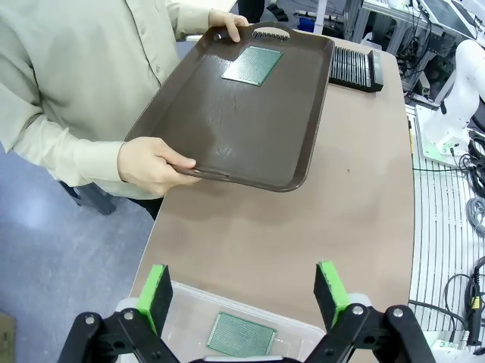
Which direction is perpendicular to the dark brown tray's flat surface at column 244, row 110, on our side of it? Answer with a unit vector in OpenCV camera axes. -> (-0.12, -0.49, -0.86)
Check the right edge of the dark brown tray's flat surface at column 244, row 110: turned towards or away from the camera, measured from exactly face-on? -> towards
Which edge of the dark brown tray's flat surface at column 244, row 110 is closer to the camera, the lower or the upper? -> lower
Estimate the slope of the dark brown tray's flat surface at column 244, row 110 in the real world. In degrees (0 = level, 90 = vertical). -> 7°
